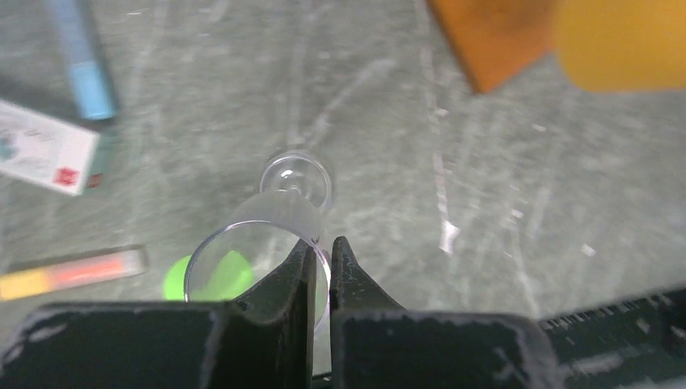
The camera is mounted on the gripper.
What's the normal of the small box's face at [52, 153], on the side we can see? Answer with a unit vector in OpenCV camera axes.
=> [0.15, 0.15, -0.98]
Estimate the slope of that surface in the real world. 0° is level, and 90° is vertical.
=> 1°
